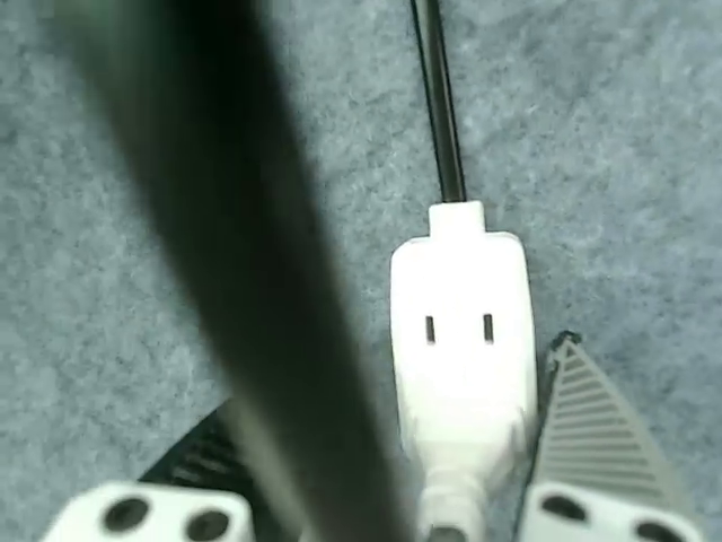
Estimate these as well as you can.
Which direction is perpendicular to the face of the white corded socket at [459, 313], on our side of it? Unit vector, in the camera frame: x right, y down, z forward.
(-0.18, -0.04, -0.98)

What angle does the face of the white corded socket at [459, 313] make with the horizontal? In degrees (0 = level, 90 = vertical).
24 degrees.

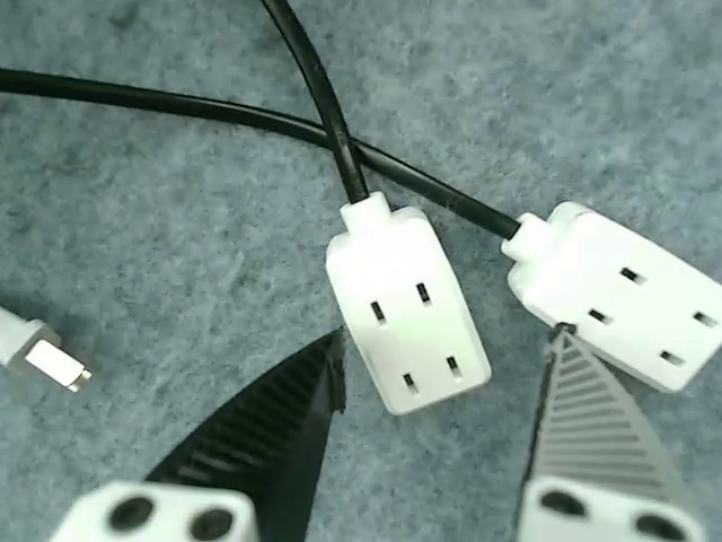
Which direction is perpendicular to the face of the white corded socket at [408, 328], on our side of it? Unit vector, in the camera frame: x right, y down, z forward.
(-0.01, 0.31, -0.95)

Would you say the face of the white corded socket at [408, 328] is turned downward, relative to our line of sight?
Yes.

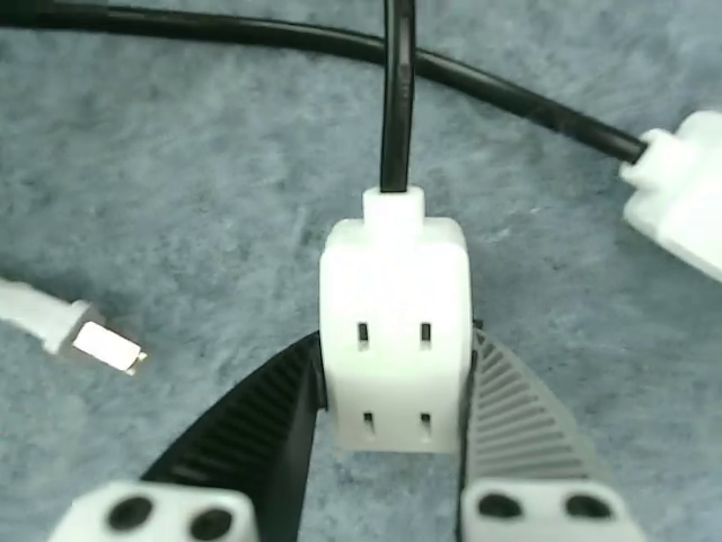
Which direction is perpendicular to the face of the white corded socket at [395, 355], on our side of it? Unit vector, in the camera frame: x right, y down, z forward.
(-0.14, 0.33, -0.93)

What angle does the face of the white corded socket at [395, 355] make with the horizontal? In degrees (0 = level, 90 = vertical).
8 degrees.

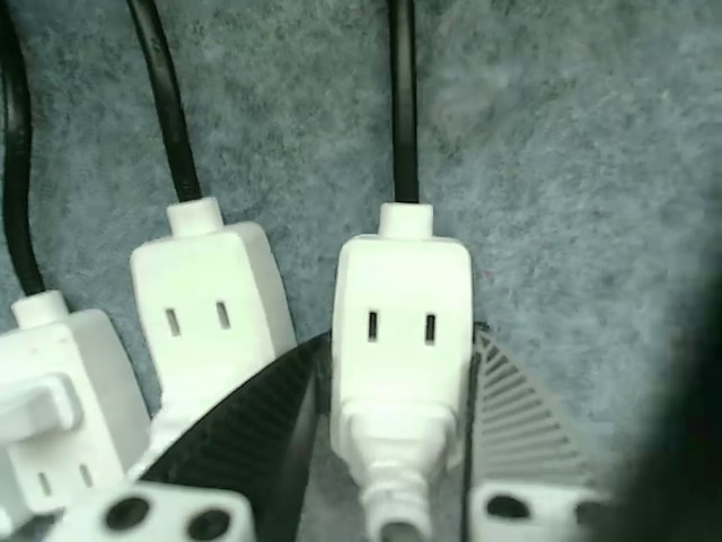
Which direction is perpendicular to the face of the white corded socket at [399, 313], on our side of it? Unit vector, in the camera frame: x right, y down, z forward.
(-0.05, 0.03, -1.00)

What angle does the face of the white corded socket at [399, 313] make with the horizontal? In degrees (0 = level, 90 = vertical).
13 degrees.

